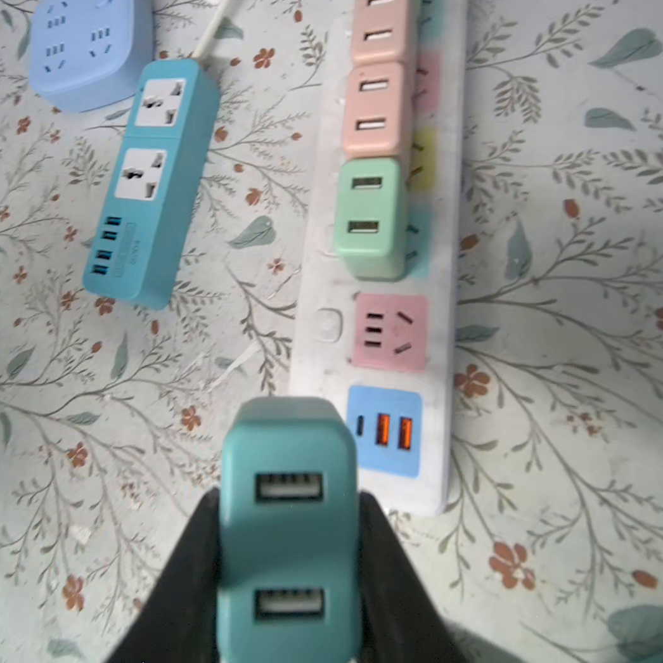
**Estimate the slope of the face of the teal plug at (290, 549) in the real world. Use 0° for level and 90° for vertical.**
23 degrees

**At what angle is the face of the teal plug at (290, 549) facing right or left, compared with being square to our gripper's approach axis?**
2 degrees right

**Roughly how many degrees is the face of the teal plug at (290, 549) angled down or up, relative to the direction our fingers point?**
35 degrees up

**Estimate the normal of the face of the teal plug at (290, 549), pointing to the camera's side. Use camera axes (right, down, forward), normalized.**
(0.13, -0.02, -0.99)

